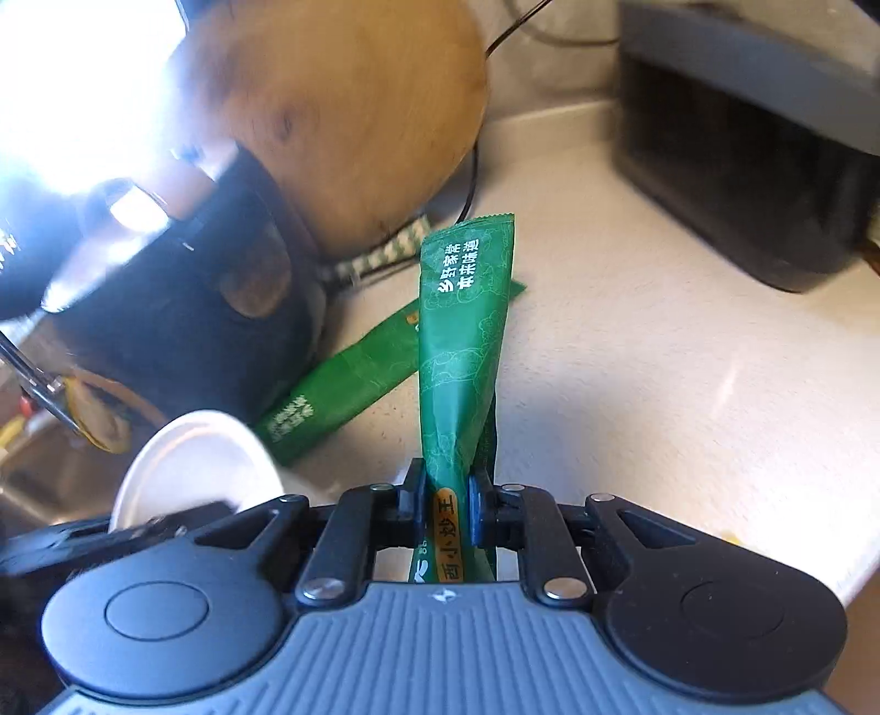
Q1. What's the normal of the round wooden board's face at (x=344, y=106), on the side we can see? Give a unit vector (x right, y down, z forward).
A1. (0.01, 0.48, -0.87)

